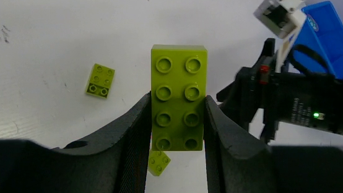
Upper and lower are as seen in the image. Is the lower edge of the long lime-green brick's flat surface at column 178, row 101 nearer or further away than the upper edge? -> further away
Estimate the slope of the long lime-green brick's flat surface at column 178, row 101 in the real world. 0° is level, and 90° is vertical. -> 42°
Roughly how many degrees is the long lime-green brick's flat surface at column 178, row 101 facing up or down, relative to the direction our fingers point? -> 40° up
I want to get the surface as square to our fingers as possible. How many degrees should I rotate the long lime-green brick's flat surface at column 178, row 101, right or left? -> turn it 4° left
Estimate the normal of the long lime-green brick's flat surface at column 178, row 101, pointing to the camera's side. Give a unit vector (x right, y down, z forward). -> x=-0.02, y=0.29, z=-0.96
